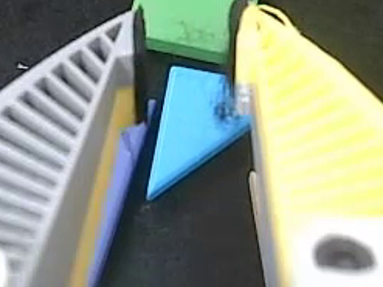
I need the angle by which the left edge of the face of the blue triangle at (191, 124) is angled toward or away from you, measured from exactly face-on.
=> 4 deg toward
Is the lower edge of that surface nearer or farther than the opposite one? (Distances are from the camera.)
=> Nearer
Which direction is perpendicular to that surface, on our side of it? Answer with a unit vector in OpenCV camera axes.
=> [0.07, -0.27, -0.96]
